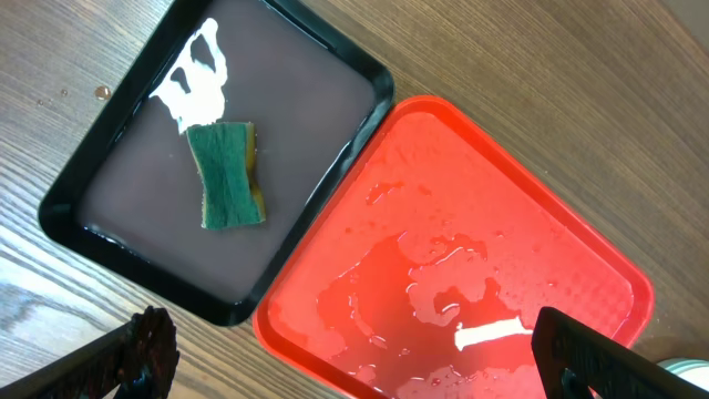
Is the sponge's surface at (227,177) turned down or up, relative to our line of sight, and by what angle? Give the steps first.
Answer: Normal (right, down, forward): x=0.19, y=0.11, z=-0.98
Result: 3 deg down
